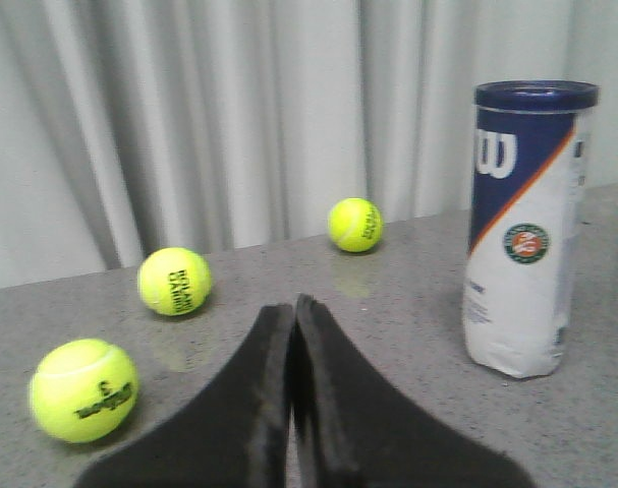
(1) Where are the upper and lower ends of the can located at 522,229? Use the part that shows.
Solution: 536,80 and 510,376
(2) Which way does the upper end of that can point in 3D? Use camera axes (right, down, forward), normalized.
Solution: [-0.07, -0.91, -0.40]
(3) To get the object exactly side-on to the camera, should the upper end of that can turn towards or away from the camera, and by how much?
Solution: turn it away from the camera by 24 deg
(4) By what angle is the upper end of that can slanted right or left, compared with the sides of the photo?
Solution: right by 5 deg
